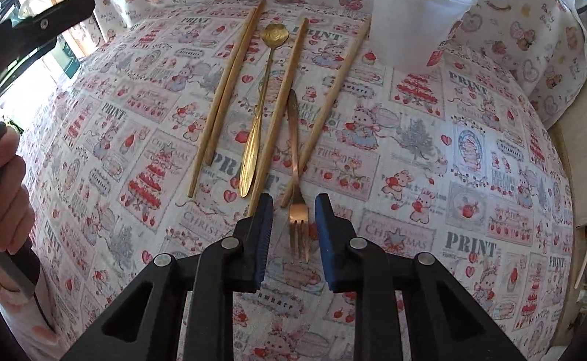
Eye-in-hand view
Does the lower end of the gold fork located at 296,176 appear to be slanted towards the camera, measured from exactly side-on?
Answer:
Yep
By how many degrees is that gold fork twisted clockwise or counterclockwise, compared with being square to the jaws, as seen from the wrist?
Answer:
Counterclockwise by 4 deg
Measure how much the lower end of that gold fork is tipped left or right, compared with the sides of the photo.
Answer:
Right by 3 deg
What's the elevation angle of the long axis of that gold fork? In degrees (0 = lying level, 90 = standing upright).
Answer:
0 deg
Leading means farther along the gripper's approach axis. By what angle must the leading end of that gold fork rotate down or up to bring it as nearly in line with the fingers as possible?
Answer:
Turn it down by 46 deg
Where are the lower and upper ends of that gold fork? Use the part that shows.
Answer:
301,263 and 291,89
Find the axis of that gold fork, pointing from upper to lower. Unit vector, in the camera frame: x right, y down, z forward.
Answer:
x=0.05, y=0.94, z=-0.34
